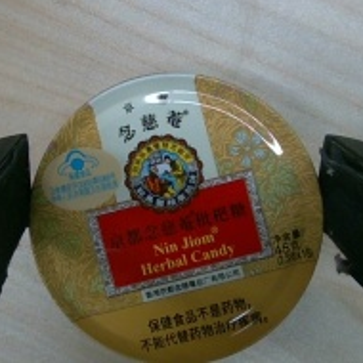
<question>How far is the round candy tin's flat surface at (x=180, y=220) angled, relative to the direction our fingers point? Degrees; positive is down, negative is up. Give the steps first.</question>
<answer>Normal (right, down, forward): x=0.08, y=0.14, z=-0.99
Fingers: x=-0.10, y=-0.41, z=0.90
Result: -16</answer>
